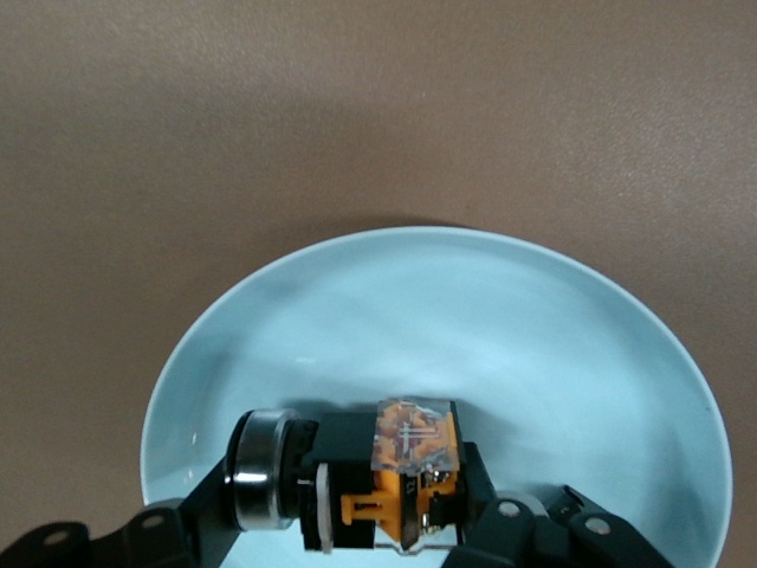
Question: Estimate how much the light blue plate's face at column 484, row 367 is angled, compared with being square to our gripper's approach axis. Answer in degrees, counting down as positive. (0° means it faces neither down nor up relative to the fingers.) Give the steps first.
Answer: Normal (right, down, forward): x=-0.09, y=0.28, z=-0.96
Fingers: x=0.01, y=-0.08, z=1.00
Result: 12

